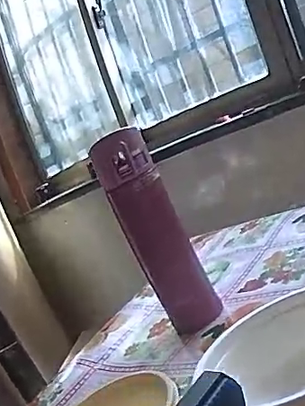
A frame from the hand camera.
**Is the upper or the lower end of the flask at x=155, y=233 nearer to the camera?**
Upper.

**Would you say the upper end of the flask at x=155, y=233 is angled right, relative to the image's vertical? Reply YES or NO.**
NO

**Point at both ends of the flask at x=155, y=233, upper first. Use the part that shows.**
x=106, y=134 and x=210, y=328

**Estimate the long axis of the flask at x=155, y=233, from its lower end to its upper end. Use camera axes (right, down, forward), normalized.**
[-0.47, -0.87, -0.14]

